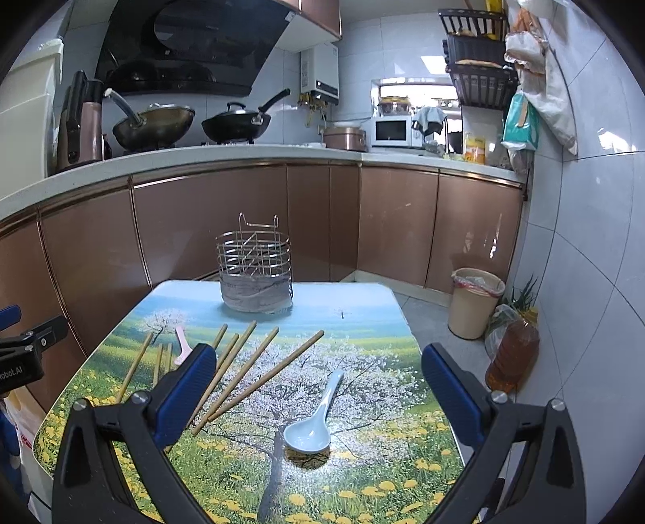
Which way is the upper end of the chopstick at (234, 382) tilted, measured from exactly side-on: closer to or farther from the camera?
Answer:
Farther.
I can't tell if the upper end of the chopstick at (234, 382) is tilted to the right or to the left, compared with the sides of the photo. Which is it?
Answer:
Right.
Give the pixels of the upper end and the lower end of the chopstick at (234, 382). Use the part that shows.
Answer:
(277, 327) and (192, 435)
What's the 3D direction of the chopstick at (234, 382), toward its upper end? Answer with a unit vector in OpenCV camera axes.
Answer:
x=0.32, y=-0.37, z=0.87
